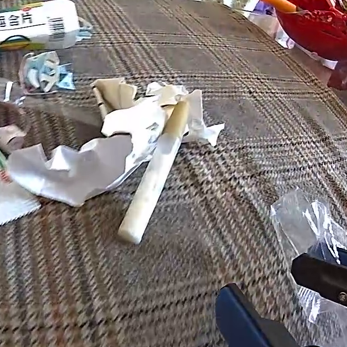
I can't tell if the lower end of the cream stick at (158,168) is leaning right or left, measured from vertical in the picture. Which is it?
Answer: Left
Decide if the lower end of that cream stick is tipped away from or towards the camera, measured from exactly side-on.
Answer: Towards
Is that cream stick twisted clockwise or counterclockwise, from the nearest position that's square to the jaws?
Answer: Clockwise
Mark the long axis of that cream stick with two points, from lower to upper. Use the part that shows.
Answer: (128,242) and (187,94)
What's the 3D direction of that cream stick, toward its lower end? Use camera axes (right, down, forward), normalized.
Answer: (-0.32, 0.83, -0.45)
